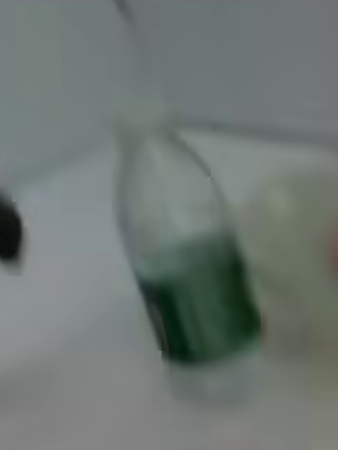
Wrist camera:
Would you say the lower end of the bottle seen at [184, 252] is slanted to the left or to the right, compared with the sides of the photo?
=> right
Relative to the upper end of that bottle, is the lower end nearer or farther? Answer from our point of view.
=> farther
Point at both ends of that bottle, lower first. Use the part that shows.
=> [230, 400] and [142, 116]
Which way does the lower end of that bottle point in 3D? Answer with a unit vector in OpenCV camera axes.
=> [0.28, 0.94, 0.20]
